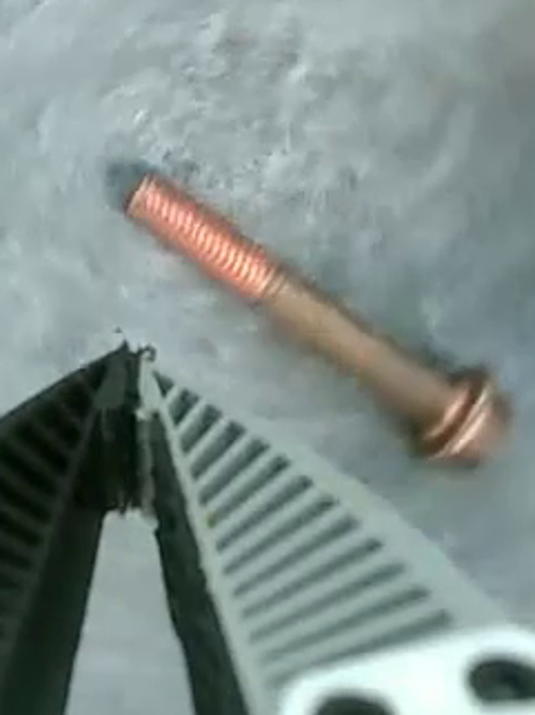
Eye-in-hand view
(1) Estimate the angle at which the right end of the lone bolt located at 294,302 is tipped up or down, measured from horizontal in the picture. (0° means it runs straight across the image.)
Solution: Down by 36 degrees.
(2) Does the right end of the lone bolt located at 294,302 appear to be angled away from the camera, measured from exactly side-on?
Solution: Yes.
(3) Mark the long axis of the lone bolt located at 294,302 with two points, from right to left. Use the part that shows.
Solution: 493,447 and 108,167
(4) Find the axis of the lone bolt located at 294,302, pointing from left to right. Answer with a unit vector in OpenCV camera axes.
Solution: x=0.80, y=0.57, z=0.21
